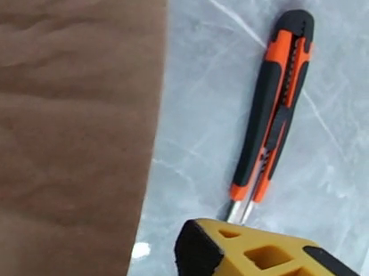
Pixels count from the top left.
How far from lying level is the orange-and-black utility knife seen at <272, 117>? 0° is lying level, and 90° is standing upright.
2°.
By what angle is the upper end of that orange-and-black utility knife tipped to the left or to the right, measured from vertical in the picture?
16° right.
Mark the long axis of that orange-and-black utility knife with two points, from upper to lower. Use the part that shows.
<296, 7> and <233, 223>
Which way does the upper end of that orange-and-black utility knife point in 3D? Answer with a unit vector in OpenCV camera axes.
[0.30, -0.94, -0.16]
